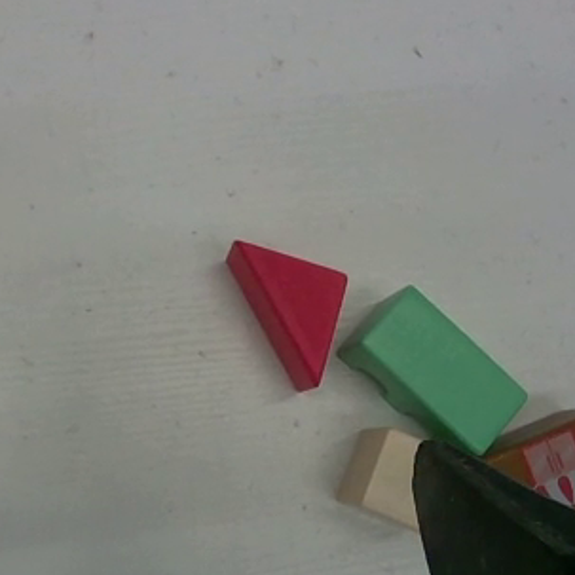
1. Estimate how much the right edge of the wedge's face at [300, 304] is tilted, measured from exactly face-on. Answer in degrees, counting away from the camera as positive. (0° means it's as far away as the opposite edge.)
12
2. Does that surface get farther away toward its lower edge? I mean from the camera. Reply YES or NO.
NO
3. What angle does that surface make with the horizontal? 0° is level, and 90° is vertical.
2°
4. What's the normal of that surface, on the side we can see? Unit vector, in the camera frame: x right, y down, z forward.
[0.19, -0.20, -0.96]
